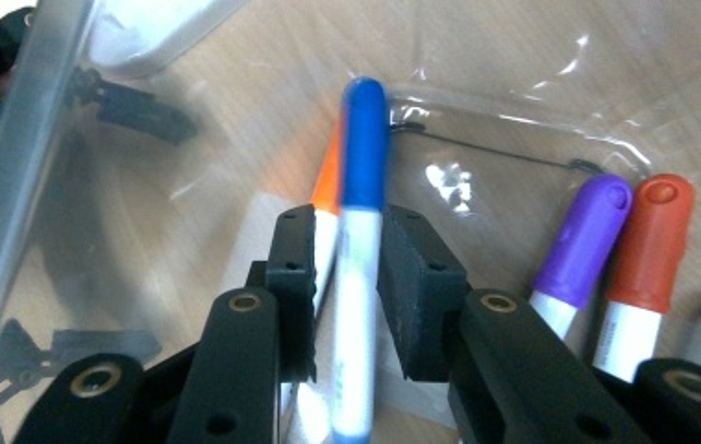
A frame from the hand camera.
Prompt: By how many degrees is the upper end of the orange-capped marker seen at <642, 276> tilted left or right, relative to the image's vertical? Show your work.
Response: Ends: upper <665, 174>; lower <619, 377>
Result: Right by 13°.

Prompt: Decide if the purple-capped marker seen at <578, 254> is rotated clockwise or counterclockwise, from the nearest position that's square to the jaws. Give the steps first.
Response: Ends: upper <614, 175>; lower <543, 329>
Axis, lower to upper (right, down, forward): x=0.40, y=-0.91, z=0.01
Fingers: x=-0.10, y=-0.31, z=0.95
Result: Clockwise.

